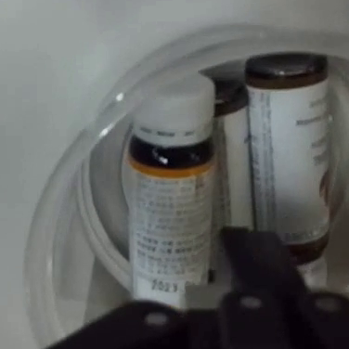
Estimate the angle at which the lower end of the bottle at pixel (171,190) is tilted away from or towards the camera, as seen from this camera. 26° away from the camera
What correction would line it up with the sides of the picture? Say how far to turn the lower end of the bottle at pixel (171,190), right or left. turn it 1° right
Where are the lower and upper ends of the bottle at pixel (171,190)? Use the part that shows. (168,307) and (174,73)
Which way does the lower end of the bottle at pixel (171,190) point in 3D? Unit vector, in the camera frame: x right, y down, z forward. (-0.02, 0.91, 0.41)
